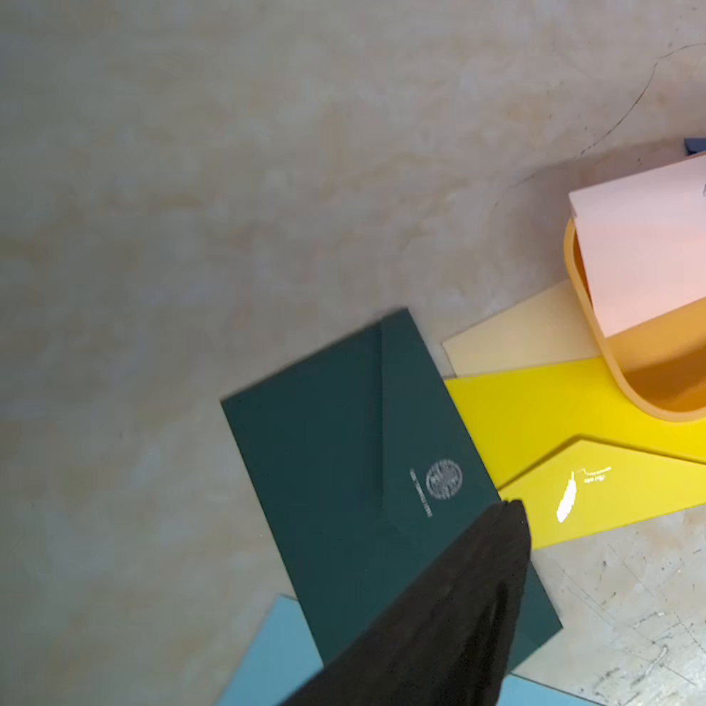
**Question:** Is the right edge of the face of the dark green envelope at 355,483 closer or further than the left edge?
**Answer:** closer

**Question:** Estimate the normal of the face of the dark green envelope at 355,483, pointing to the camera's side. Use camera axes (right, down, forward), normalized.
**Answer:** x=-0.30, y=-0.20, z=-0.93

